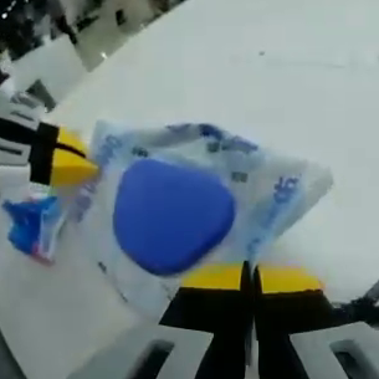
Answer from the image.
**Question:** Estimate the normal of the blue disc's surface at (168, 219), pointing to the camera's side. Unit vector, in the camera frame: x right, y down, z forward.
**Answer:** x=-0.55, y=-0.37, z=-0.75

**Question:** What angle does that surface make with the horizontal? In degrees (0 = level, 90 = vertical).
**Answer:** 13°

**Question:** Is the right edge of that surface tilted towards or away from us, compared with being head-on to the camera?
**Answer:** towards us

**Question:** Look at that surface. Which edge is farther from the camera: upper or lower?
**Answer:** the upper edge

